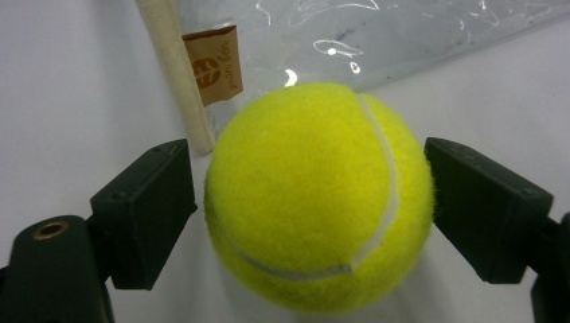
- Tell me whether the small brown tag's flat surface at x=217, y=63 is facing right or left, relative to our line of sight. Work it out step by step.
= Normal (right, down, forward): x=0.35, y=0.85, z=-0.39
Result: right
